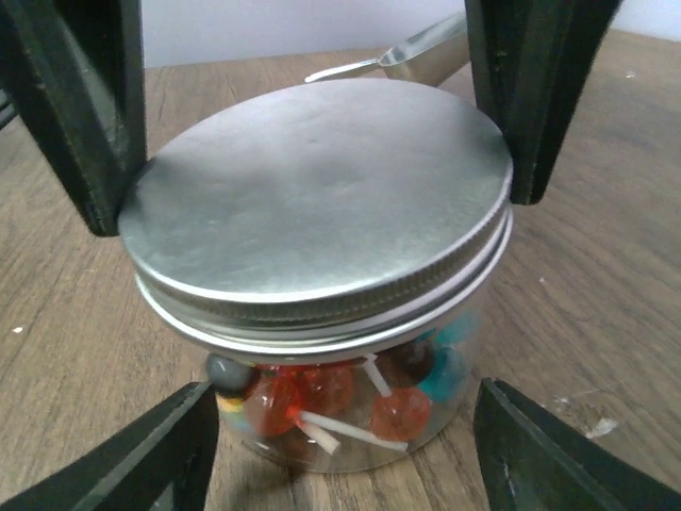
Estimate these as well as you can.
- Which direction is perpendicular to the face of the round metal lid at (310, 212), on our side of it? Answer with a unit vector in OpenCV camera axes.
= [-0.12, -0.70, -0.70]
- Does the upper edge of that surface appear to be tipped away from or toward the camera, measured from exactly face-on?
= away
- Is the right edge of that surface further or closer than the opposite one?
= closer
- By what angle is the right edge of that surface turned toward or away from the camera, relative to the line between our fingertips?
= toward by 6 degrees
